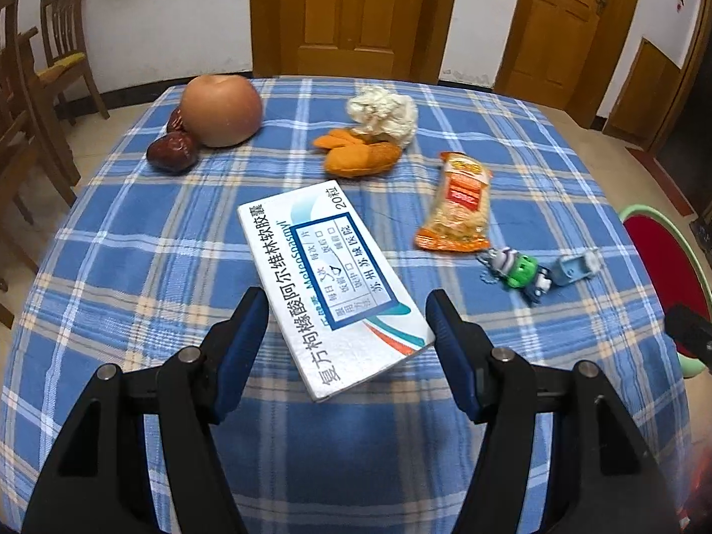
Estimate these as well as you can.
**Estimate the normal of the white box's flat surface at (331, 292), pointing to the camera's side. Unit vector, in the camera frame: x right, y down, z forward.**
x=0.15, y=-0.48, z=-0.87

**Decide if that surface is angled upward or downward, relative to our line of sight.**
Up.

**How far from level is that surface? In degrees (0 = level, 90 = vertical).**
5°.

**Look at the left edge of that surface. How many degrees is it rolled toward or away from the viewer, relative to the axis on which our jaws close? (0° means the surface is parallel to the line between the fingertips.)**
Toward by 7°.

